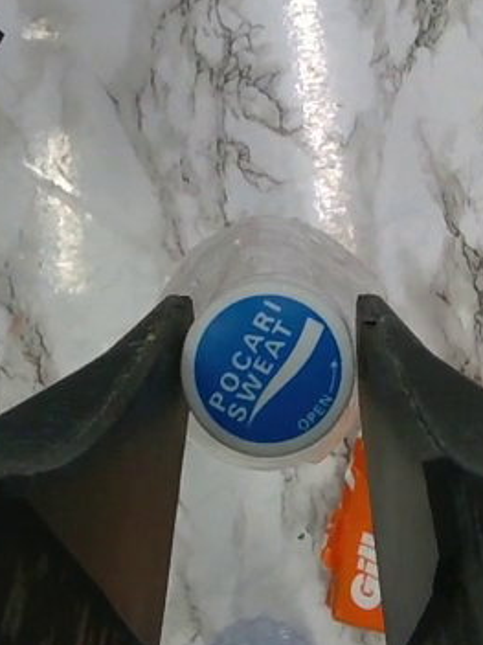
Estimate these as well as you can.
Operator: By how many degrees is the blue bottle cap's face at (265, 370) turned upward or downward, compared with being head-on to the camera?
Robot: 11 degrees downward
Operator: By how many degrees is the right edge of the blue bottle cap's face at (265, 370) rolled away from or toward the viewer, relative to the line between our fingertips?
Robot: 4 degrees away from the viewer
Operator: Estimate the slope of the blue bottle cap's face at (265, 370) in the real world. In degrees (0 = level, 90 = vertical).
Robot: 5 degrees
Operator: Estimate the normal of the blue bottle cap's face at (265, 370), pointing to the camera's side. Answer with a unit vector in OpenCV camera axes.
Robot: (-0.02, 0.12, -0.99)
